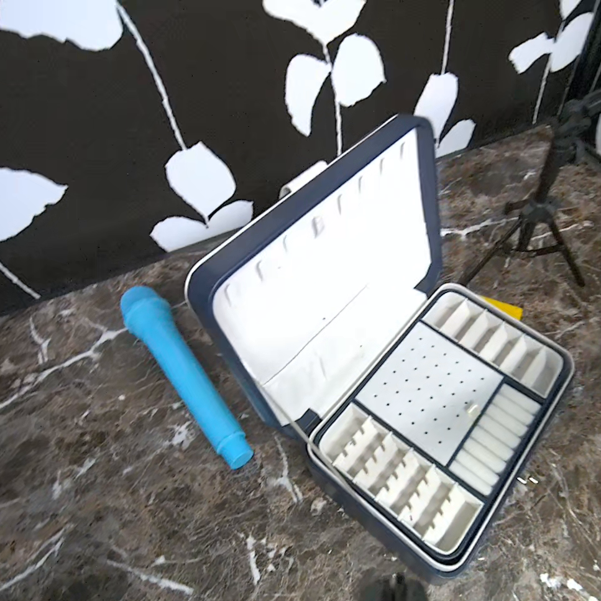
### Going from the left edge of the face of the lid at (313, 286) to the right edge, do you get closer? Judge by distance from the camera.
no

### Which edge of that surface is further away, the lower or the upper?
lower

